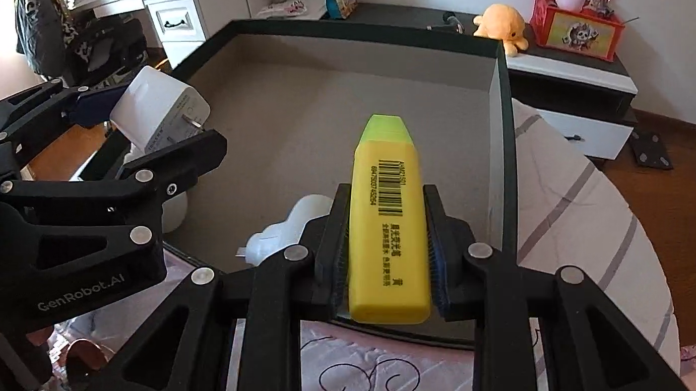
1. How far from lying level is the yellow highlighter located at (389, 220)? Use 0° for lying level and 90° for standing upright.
5 degrees.
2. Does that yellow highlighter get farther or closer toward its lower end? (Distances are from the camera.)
Closer.
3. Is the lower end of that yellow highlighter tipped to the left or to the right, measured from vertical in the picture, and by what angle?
0 degrees.
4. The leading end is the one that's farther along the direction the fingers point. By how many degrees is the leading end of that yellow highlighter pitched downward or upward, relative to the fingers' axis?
23 degrees upward.
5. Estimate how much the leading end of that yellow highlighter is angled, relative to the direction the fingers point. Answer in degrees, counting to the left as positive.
-1
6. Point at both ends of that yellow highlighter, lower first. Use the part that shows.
(388, 324) and (389, 114)
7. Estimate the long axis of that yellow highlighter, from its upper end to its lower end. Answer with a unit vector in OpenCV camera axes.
x=-0.10, y=0.79, z=-0.61
